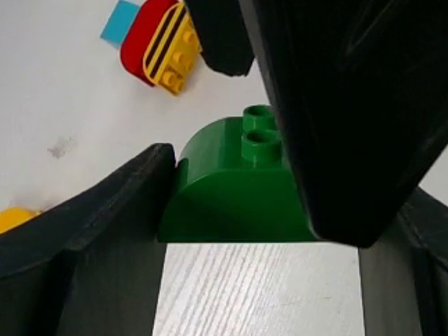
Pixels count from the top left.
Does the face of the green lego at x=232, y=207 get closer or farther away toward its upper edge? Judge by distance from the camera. Closer
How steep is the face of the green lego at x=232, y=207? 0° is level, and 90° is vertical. 41 deg
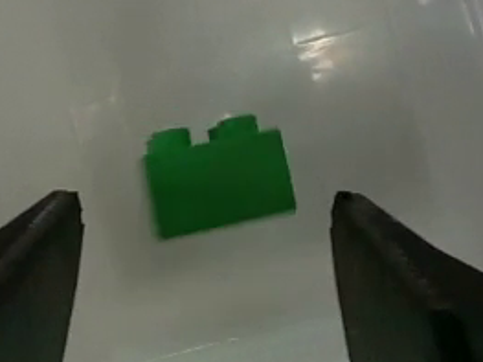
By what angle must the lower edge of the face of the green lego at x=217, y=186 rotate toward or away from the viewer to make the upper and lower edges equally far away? Turn it toward the viewer by 10 deg
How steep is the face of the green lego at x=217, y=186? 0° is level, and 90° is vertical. 5 deg
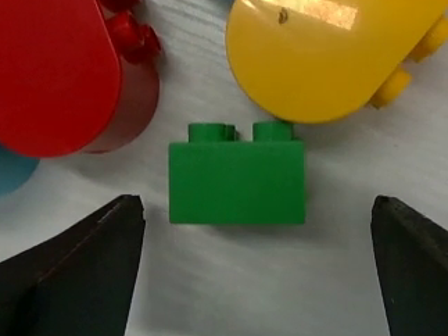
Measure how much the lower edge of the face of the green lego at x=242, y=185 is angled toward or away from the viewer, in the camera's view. Away from the viewer by 6 deg
